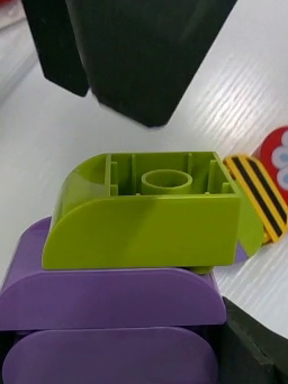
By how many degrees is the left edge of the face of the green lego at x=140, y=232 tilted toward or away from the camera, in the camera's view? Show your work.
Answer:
Normal (right, down, forward): [0.04, 0.37, -0.93]
Result: 2° toward
